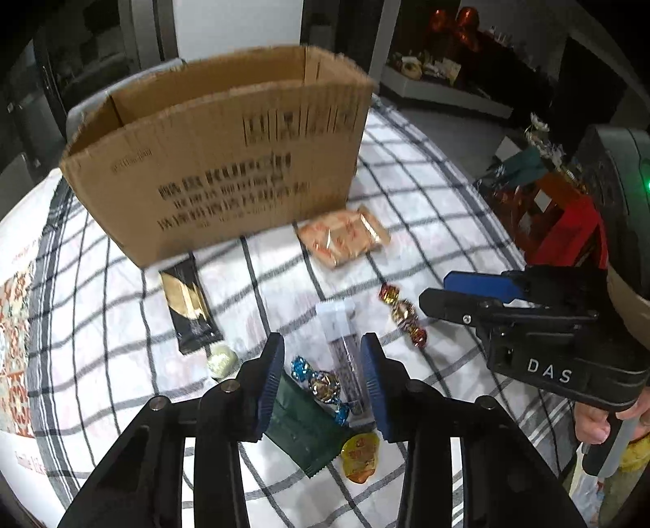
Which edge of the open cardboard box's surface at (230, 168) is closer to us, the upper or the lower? upper
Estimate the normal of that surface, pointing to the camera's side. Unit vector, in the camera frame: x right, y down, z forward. [0.35, 0.84, -0.41]
